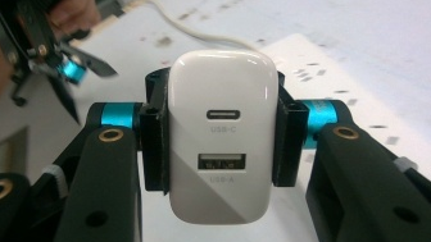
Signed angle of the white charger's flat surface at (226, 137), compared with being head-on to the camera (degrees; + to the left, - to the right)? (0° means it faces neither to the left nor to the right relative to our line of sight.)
-5
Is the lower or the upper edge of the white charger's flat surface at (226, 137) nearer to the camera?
The upper edge
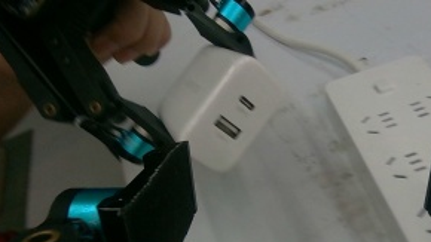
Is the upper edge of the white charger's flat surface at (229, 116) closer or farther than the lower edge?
Closer
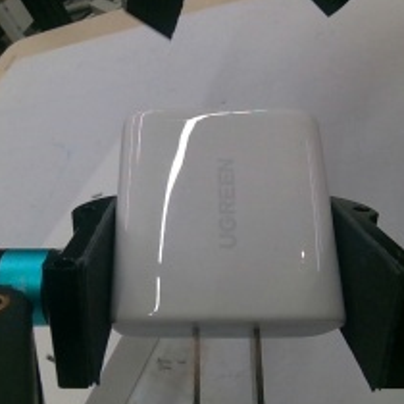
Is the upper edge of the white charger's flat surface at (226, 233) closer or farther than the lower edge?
Farther
